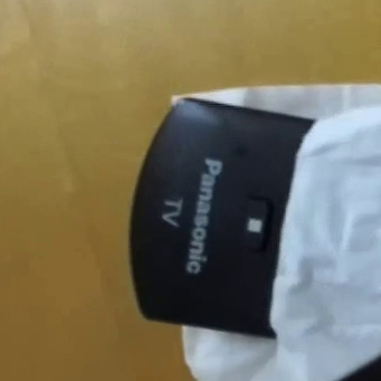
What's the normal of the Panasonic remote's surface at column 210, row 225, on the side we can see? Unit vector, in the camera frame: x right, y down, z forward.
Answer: (-0.38, 0.12, -0.92)
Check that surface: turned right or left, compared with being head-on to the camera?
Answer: left
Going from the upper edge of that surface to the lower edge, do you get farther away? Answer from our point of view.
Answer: yes
